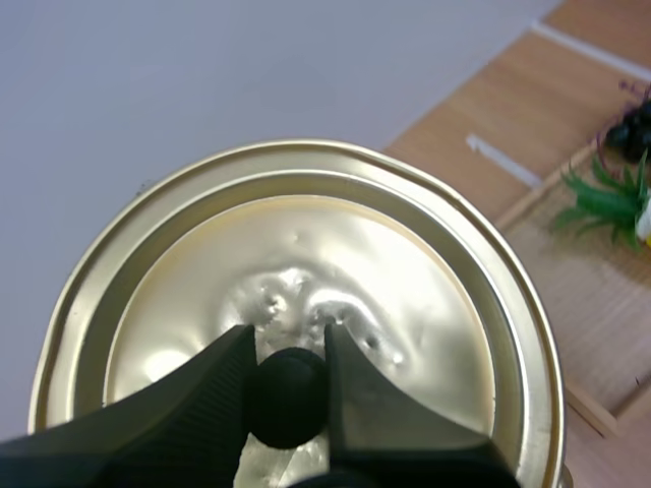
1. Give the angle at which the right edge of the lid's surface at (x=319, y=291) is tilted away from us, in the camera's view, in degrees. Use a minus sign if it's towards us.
-4
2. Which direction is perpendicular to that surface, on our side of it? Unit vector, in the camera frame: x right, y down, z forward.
x=-0.06, y=-0.18, z=-0.98
